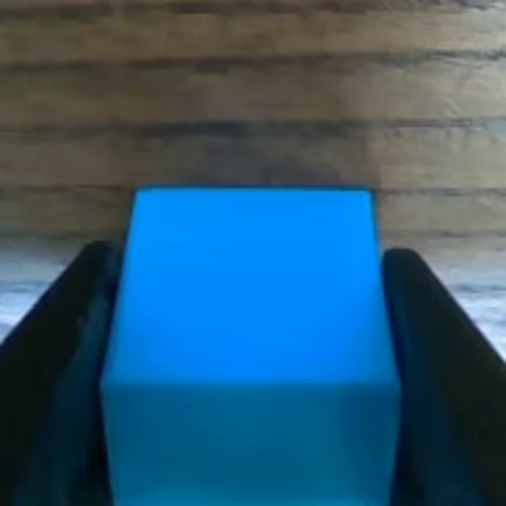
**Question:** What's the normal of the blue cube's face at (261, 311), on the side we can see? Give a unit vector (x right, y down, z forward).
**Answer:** [0.02, -0.73, -0.69]

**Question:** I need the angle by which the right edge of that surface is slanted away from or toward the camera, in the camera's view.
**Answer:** Away by 2 deg

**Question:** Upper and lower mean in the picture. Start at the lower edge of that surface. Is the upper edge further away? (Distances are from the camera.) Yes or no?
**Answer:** Yes

